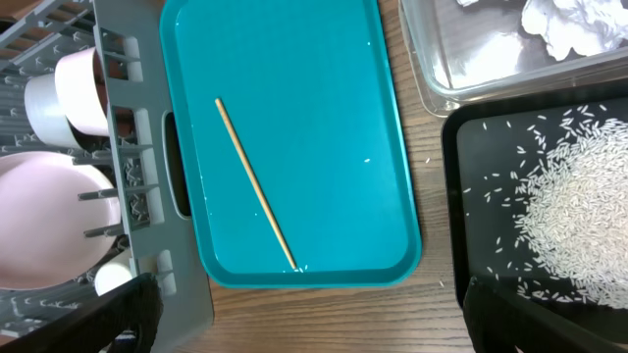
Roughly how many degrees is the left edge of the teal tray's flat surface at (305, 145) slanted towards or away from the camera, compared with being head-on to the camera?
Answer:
away from the camera by 28°
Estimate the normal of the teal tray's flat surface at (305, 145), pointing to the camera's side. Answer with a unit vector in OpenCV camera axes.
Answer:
[-0.45, 0.08, -0.89]
